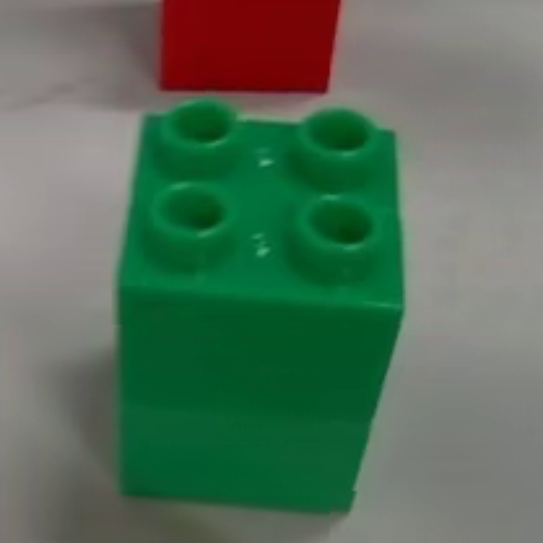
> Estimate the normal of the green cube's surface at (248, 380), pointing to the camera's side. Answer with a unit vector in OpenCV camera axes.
(-0.04, 0.58, -0.81)
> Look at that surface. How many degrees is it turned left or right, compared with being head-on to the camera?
5 degrees left
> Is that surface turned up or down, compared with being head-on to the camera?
Down
